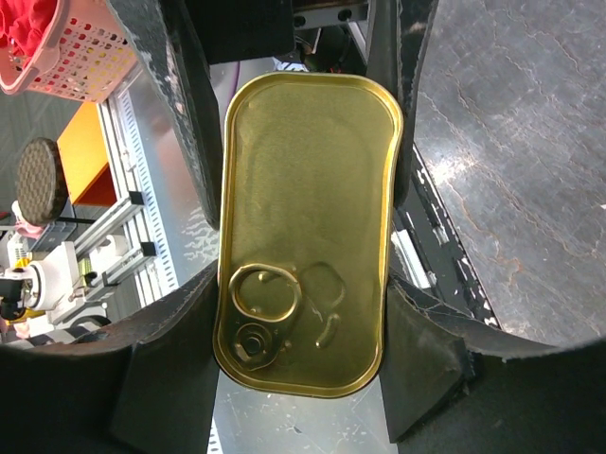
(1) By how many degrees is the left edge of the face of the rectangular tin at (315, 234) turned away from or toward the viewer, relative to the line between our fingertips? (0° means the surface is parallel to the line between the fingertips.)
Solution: 4 degrees away from the viewer
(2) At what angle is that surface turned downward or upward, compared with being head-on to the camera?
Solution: 0 degrees
